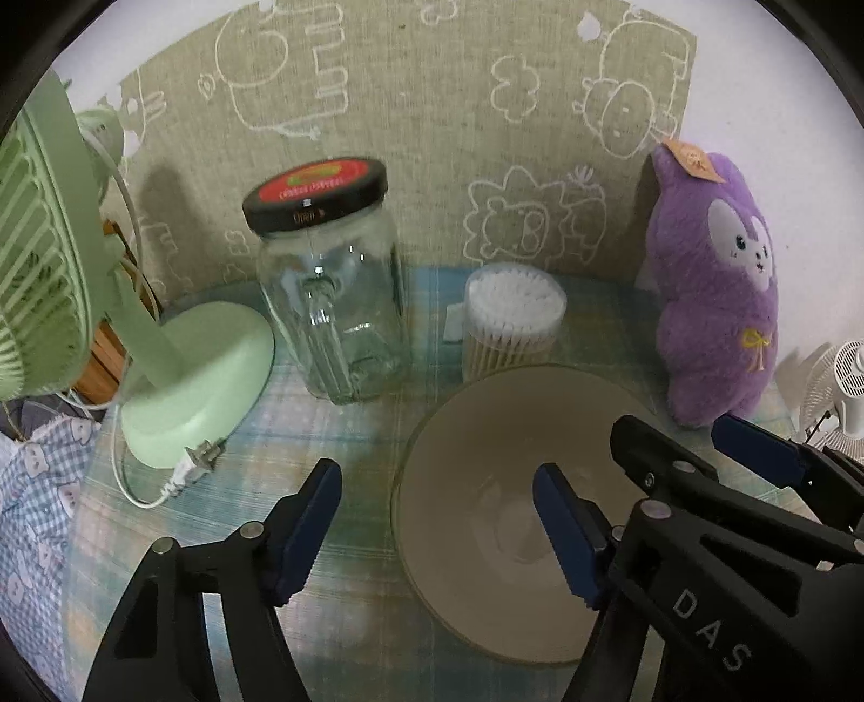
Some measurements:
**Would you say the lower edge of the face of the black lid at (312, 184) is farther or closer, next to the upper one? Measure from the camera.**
closer

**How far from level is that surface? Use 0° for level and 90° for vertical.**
3°

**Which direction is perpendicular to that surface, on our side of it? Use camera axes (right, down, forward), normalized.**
(-0.01, -0.63, -0.78)

